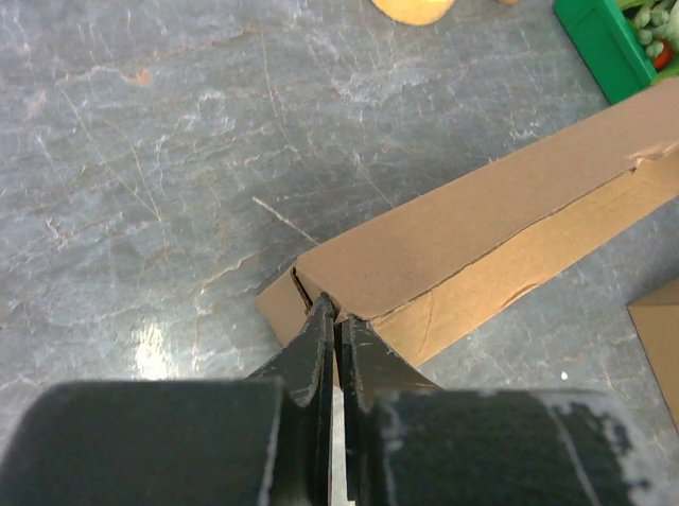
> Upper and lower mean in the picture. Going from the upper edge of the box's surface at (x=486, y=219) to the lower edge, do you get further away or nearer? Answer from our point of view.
nearer
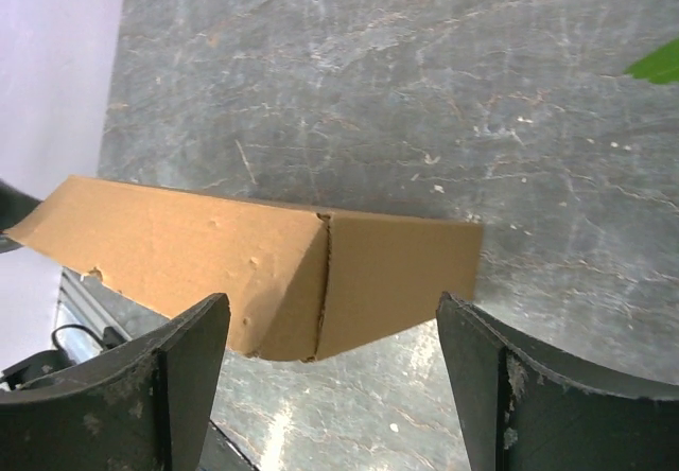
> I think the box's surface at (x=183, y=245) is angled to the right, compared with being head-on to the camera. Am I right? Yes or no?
no
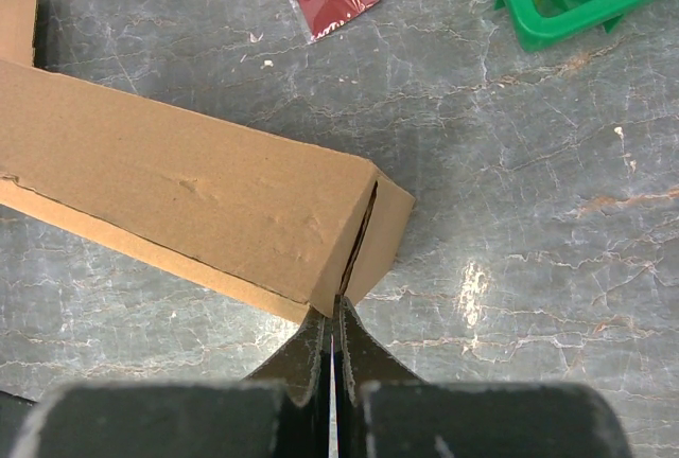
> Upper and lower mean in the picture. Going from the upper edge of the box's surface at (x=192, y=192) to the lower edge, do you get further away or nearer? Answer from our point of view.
nearer
